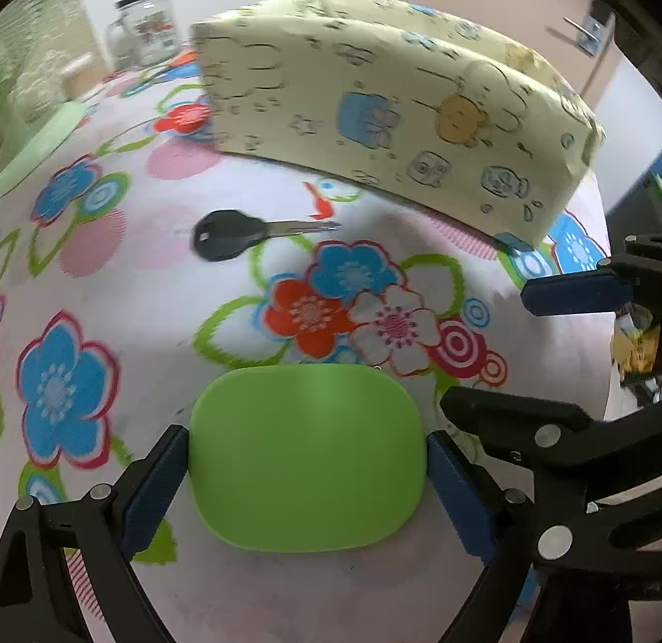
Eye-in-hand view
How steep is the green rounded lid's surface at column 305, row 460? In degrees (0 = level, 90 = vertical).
2°

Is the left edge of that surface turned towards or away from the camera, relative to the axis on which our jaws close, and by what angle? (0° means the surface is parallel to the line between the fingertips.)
0°

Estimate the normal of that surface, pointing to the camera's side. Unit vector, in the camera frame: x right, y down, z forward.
(0.10, -0.37, -0.92)

